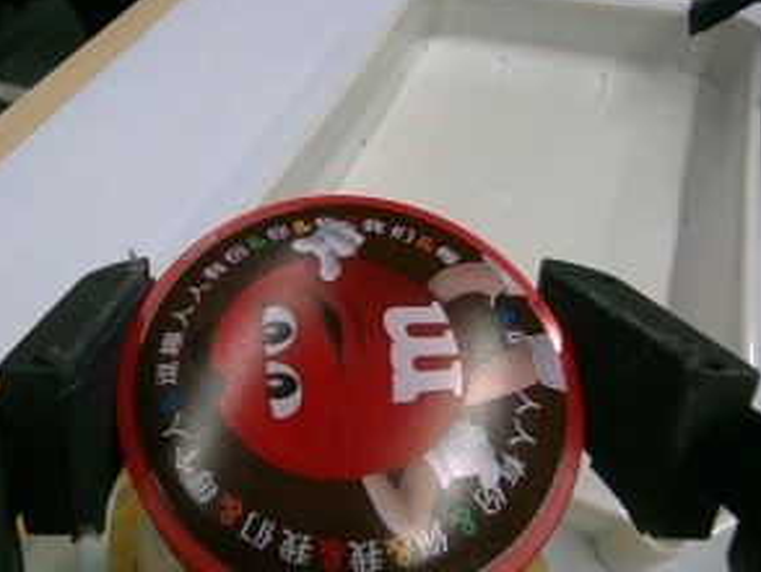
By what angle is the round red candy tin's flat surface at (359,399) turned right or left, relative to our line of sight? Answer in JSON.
{"direction": "right", "degrees": 6}
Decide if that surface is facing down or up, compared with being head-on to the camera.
up
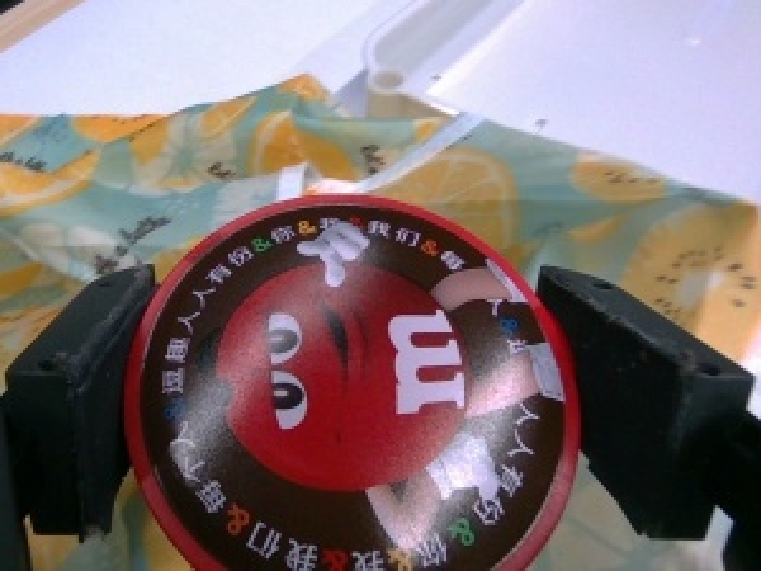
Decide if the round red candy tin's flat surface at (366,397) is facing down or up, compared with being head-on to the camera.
up
